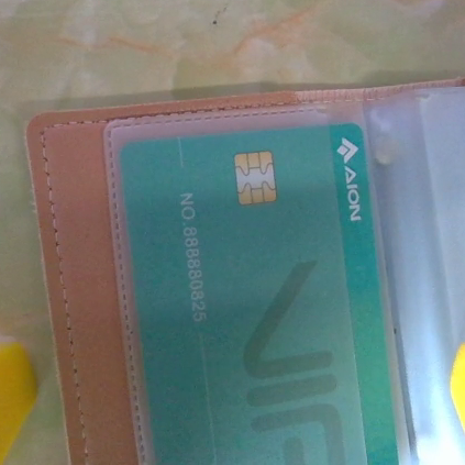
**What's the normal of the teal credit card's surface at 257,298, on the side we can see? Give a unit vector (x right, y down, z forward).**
(0.16, 0.06, -0.99)

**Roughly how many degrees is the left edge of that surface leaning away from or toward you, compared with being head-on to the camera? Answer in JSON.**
{"direction": "toward", "degrees": 13}

